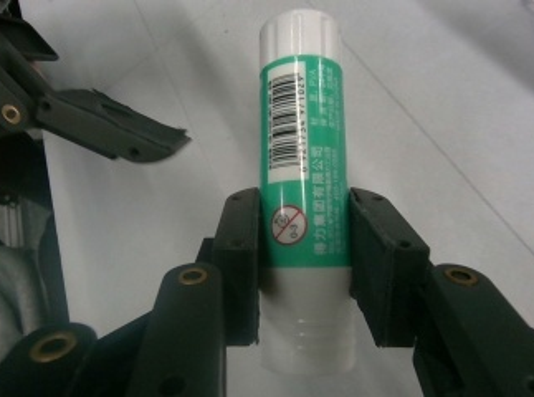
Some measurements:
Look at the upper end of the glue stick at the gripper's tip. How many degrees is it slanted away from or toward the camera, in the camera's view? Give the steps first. Ends: upper (302, 10); lower (309, 374)
Axis, lower to upper (right, down, forward): (-0.01, -1.00, 0.08)
Result: 7 degrees away from the camera
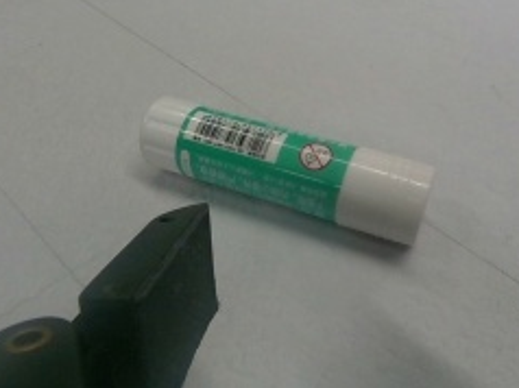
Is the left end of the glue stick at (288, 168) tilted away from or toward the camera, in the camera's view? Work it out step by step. Ends: left (144, 121); right (423, 212)
Axis, right to left (right, down, forward): (-0.90, -0.31, 0.32)
Result: Away from the camera
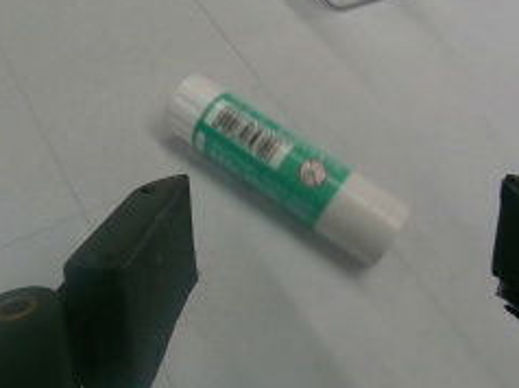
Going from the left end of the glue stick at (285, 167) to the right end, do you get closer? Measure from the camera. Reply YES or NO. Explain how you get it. Ends: right (393, 240); left (174, 92)
Axis, left to right (right, down, forward): (0.81, 0.56, -0.19)
Result: YES
